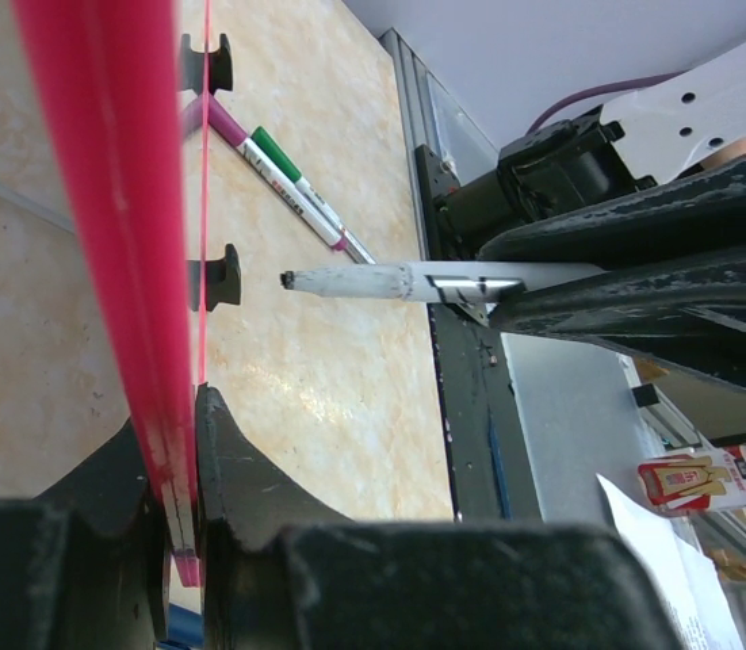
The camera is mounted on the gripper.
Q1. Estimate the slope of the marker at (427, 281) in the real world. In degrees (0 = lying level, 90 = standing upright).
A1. 49 deg

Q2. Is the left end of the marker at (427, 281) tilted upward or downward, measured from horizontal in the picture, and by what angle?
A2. 1 deg down

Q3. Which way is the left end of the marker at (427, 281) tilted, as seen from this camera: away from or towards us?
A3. towards

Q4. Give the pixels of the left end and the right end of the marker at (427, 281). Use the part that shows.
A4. (280, 284) and (603, 277)

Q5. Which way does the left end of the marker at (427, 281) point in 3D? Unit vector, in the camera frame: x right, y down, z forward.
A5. x=-0.99, y=0.01, z=-0.15

